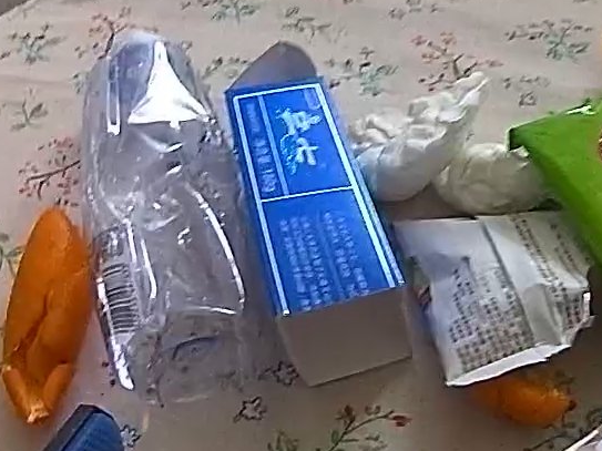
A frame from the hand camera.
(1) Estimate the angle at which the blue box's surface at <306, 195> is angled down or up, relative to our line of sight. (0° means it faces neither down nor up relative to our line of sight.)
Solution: up by 44 degrees
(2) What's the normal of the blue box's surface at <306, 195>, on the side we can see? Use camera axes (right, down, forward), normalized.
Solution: (0.00, -0.67, -0.74)
